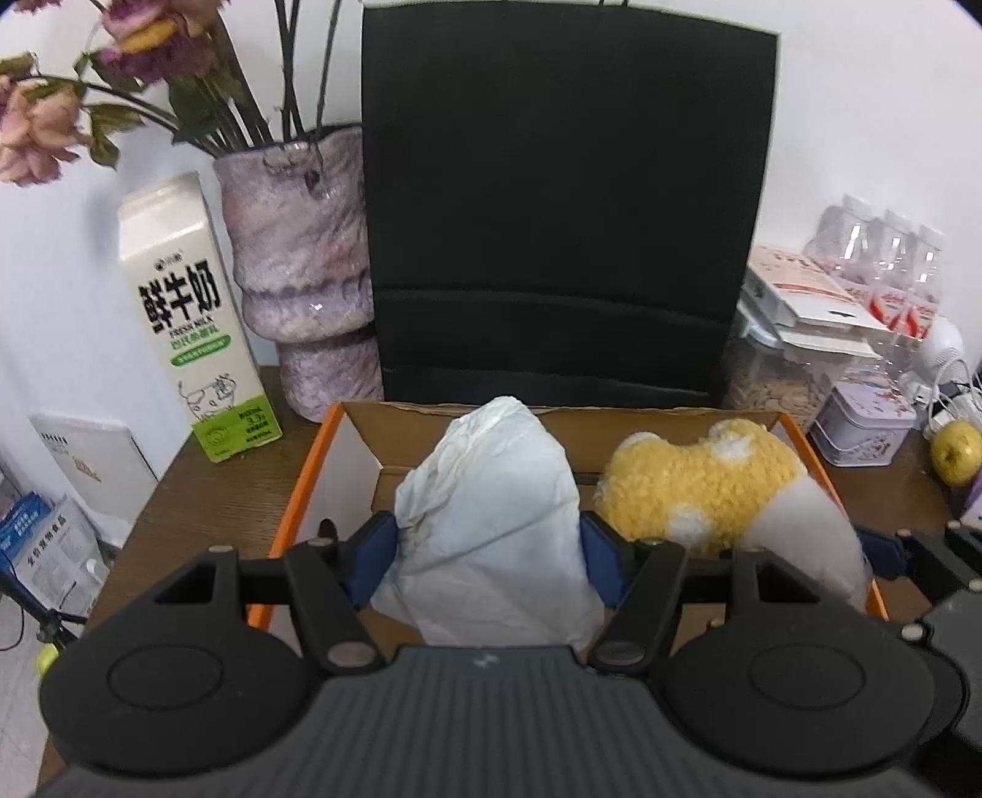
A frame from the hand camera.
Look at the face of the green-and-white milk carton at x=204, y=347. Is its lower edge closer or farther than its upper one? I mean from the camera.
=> farther
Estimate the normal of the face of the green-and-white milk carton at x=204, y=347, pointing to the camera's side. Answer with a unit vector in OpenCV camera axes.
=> x=0.52, y=0.53, z=-0.68
